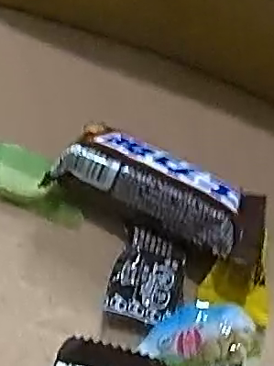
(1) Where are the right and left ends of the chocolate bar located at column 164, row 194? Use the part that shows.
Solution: column 265, row 247 and column 60, row 144
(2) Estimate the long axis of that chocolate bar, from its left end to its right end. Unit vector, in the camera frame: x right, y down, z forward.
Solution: x=0.90, y=0.44, z=0.01
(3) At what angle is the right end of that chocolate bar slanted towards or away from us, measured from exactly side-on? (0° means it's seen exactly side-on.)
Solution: Away by 3 deg
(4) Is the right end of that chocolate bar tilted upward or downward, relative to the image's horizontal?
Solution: Down
